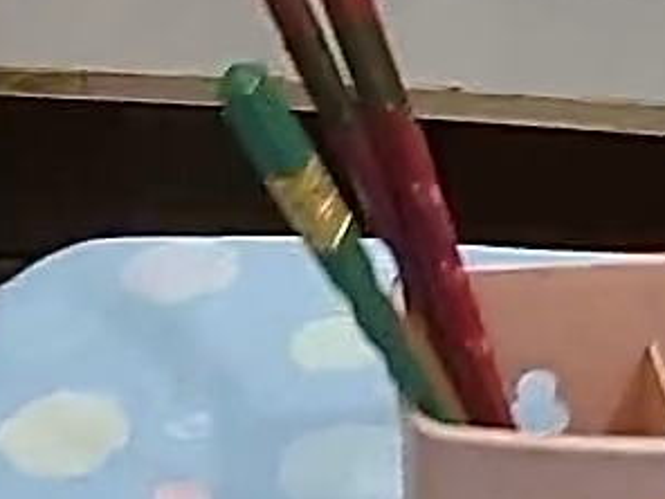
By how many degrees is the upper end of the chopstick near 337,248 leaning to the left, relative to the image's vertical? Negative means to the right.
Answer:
30
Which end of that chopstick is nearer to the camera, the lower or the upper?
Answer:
upper
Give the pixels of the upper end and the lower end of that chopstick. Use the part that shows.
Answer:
231,66 and 443,429
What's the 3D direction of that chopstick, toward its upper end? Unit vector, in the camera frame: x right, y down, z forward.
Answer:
x=-0.34, y=-0.58, z=-0.73
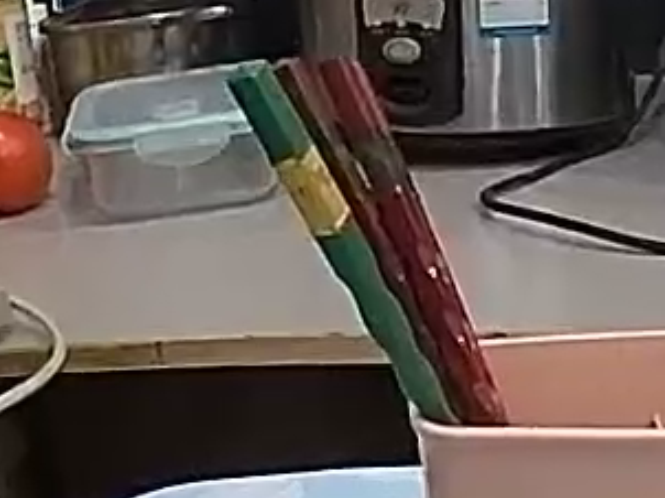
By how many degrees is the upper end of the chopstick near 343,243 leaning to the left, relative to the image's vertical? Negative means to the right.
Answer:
29
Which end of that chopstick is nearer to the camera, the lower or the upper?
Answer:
upper
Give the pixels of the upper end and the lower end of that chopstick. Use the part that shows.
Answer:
242,63 and 441,425
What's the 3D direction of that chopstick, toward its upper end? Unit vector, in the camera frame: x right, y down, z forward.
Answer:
x=-0.41, y=-0.76, z=-0.49
